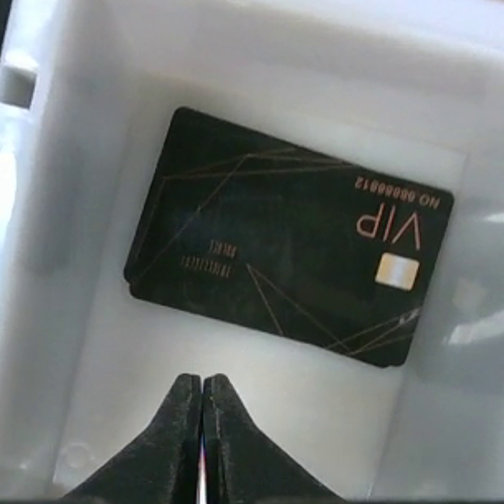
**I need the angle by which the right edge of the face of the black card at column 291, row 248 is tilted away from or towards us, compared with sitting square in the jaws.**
towards by 3 degrees

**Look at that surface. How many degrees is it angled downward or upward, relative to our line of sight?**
down by 1 degree

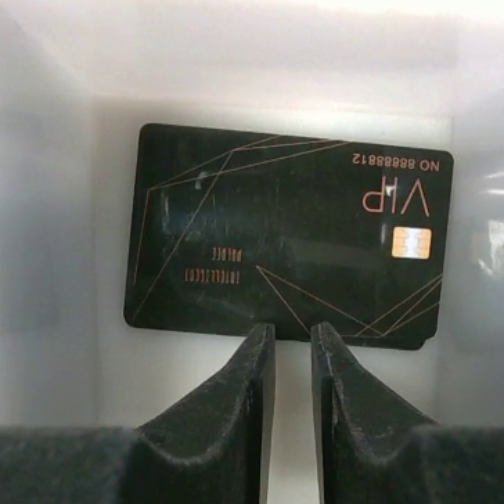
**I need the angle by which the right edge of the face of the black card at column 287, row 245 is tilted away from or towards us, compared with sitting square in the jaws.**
away by 6 degrees

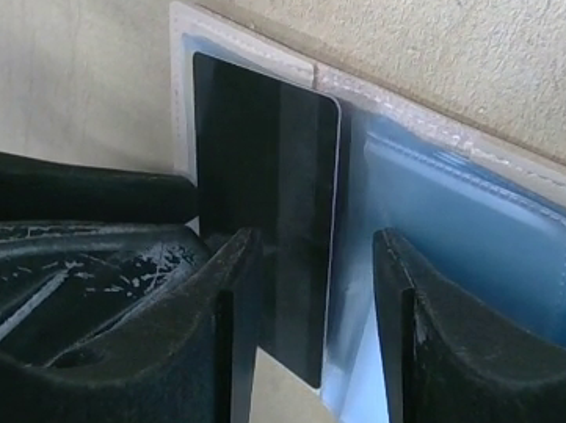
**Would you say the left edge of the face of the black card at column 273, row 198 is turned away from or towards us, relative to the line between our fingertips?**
away

